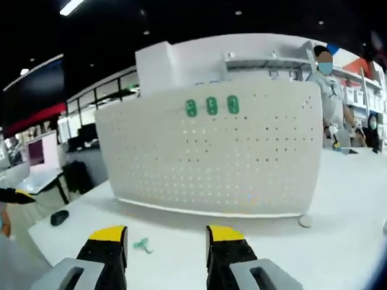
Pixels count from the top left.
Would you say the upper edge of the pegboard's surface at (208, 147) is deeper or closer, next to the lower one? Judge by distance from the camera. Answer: Closer
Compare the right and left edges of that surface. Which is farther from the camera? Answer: Left
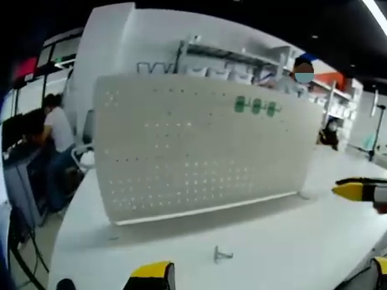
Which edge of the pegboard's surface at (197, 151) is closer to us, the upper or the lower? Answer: Upper
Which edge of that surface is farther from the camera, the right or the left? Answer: Right
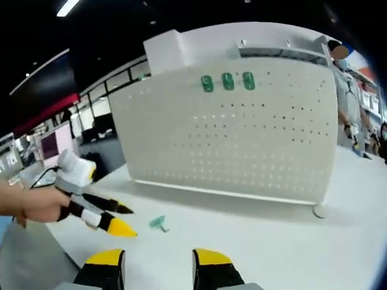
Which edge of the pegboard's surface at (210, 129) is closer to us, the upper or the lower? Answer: Upper
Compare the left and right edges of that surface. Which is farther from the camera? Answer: Left
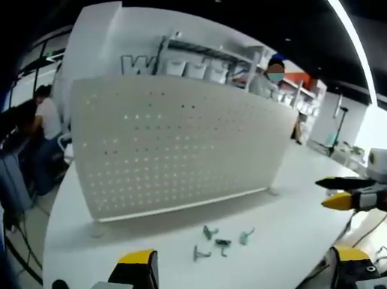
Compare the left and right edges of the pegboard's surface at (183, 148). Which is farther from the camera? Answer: Right
